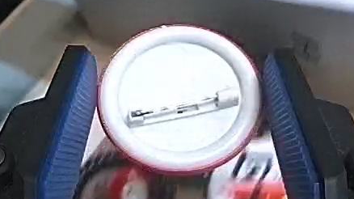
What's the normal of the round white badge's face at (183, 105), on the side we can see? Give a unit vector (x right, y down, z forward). [-0.03, -0.40, -0.92]
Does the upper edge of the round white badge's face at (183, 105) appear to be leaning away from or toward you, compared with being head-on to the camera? away
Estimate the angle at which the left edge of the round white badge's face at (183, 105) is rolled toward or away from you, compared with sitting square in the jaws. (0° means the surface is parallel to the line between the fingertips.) away by 1°
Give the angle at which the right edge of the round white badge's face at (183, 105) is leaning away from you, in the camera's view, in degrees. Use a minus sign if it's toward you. -1
